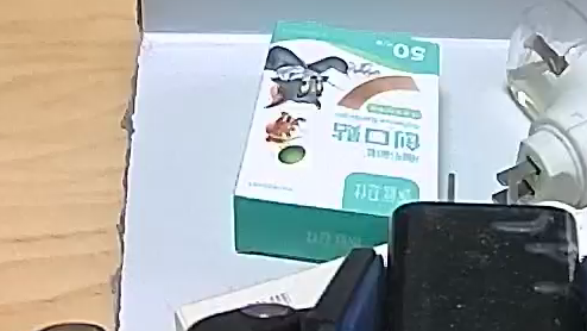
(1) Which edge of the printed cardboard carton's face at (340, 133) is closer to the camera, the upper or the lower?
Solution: The lower edge.
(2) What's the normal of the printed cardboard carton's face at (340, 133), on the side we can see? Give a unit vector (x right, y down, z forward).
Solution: [0.05, -0.69, -0.72]
